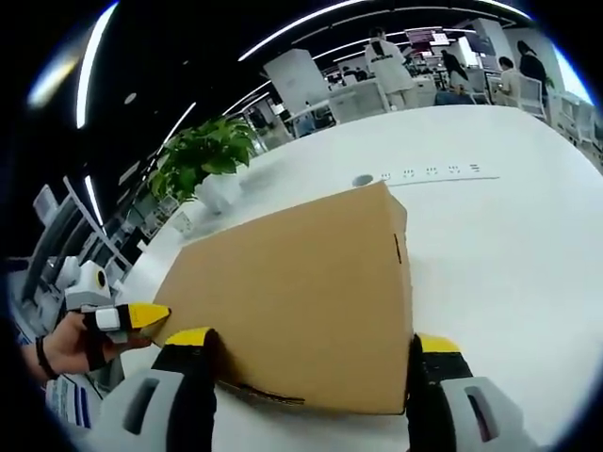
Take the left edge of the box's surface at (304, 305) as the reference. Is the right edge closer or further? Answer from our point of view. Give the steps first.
Normal (right, down, forward): [-0.46, -0.69, -0.56]
Result: Closer.
